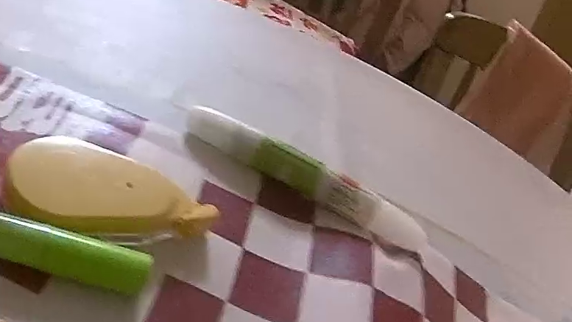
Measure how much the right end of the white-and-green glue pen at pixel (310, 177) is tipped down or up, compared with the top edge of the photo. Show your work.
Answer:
Ends: right (426, 247); left (187, 115)
Result: Down by 29 degrees
